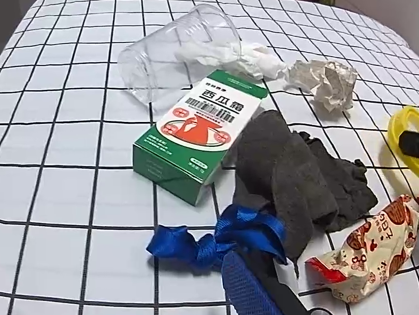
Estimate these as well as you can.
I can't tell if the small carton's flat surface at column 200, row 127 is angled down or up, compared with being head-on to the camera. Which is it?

Up

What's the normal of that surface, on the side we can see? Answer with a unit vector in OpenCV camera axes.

x=0.18, y=-0.68, z=-0.71

